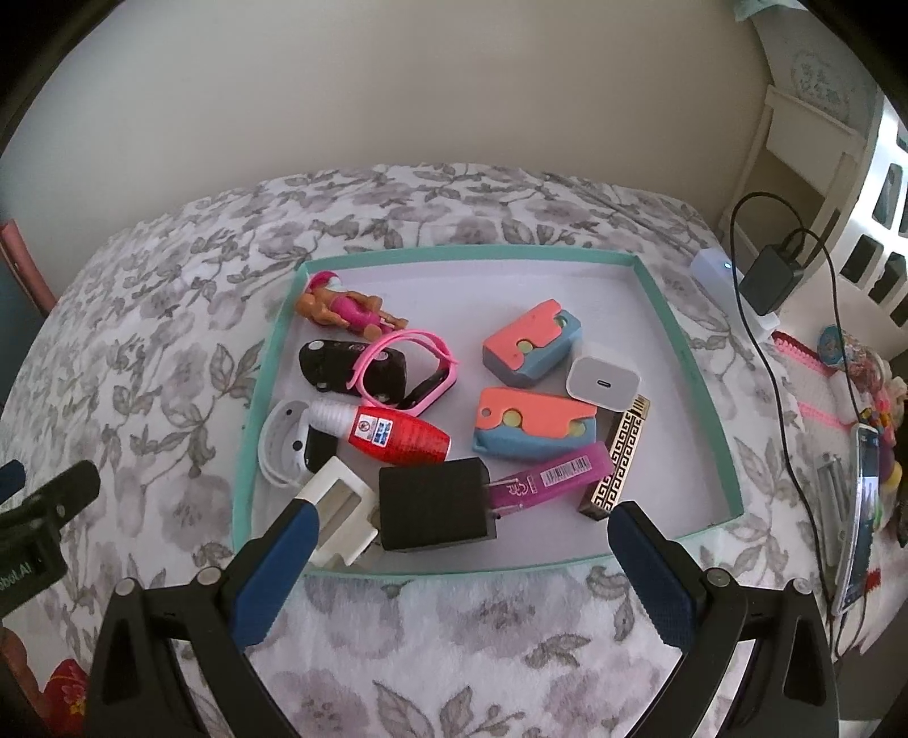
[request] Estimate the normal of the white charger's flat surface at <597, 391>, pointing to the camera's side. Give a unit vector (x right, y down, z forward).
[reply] [-0.29, 0.27, -0.92]
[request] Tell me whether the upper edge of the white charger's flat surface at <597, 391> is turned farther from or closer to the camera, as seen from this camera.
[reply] closer to the camera
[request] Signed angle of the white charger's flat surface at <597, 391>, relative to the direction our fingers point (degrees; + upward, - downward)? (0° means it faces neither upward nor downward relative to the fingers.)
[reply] -7
